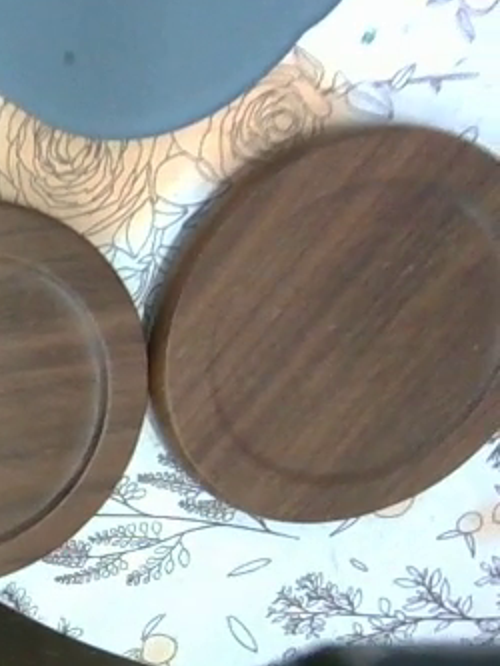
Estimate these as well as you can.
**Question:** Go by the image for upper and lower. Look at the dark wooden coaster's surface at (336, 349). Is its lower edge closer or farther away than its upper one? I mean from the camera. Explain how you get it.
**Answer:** Normal (right, down, forward): x=0.59, y=0.21, z=-0.78
Result: Farther away

